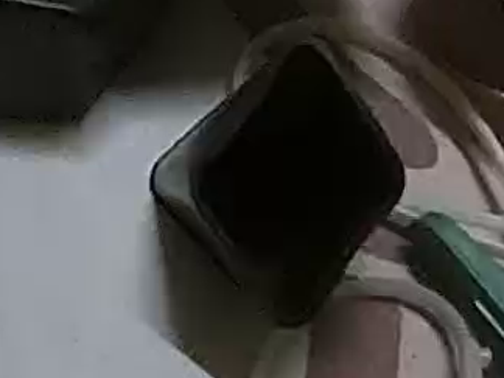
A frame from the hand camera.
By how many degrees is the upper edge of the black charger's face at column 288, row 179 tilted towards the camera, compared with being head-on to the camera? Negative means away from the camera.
-1
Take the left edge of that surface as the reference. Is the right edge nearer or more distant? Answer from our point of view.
More distant.
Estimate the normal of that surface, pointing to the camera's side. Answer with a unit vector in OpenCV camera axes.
(0.13, -0.02, -0.99)
